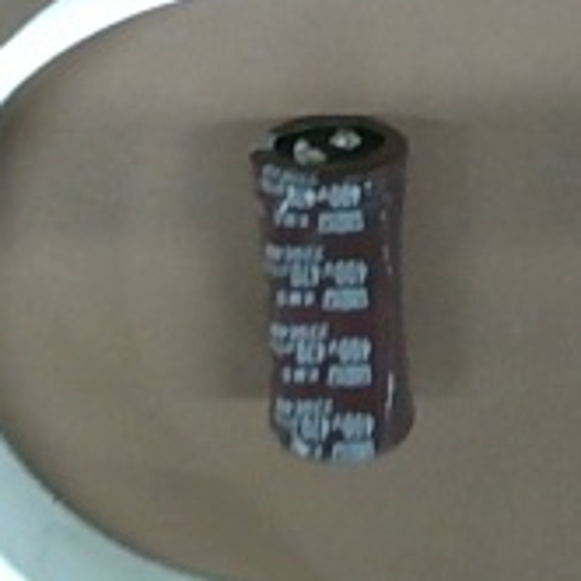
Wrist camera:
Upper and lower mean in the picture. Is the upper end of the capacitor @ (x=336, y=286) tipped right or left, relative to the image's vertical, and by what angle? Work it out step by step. Ends: upper (x=330, y=115); lower (x=342, y=464)
Result: Left by 2°
